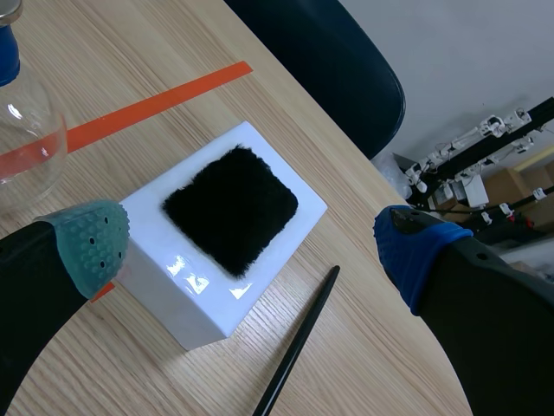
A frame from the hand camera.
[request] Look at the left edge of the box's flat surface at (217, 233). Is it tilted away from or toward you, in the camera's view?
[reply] toward me
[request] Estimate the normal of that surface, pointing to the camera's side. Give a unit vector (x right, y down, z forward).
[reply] [0.47, -0.41, -0.78]
